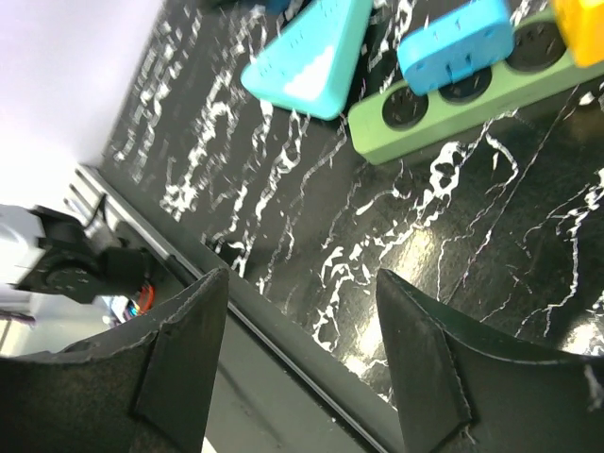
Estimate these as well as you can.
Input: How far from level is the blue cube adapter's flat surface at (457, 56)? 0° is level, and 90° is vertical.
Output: 83 deg
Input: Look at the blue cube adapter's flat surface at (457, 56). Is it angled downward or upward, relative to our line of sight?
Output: downward
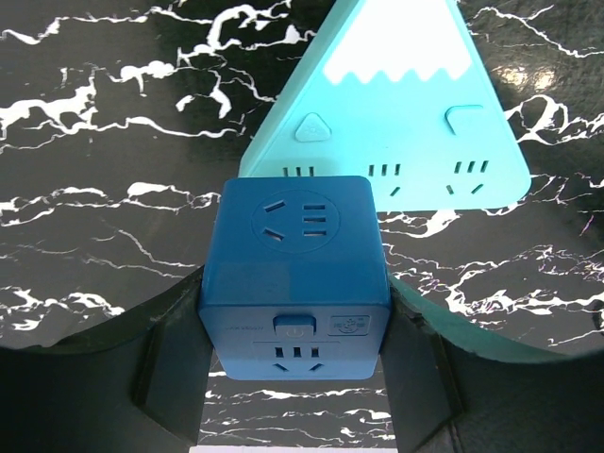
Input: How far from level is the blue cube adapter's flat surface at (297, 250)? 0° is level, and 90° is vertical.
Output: 73 deg
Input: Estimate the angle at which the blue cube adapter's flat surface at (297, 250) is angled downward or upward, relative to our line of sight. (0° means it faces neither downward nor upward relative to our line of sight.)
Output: upward by 34 deg
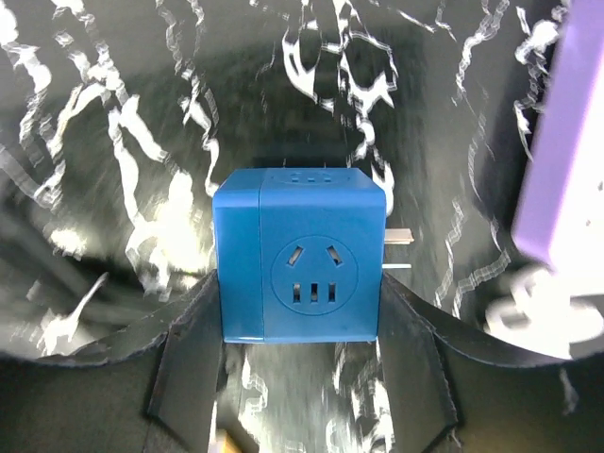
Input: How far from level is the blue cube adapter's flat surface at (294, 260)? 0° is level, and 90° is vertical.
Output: 4 deg
